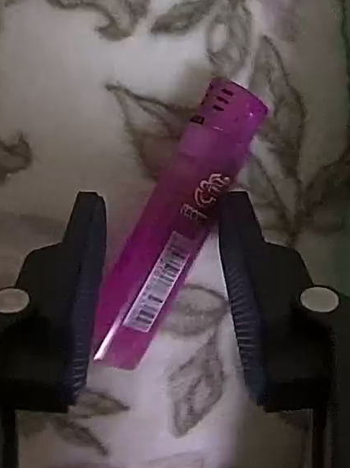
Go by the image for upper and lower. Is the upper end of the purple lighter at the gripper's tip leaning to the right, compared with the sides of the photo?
yes

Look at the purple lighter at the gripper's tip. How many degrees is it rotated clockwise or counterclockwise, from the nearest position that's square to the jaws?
30 degrees CW

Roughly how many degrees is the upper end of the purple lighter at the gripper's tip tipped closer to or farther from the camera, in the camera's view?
0 degrees

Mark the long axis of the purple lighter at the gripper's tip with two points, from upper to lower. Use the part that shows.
[240, 86] and [101, 361]

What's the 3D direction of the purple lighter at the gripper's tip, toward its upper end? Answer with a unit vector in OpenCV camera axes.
x=0.44, y=-0.90, z=-0.01

